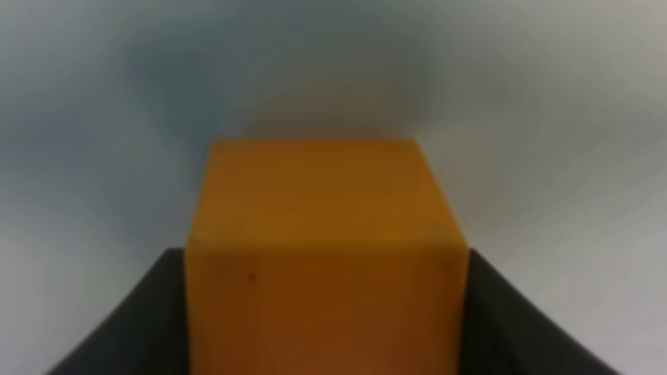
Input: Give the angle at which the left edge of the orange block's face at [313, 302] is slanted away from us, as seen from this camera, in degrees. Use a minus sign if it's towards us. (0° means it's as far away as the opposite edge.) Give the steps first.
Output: Normal (right, down, forward): (0.11, 0.25, -0.96)
Result: -5
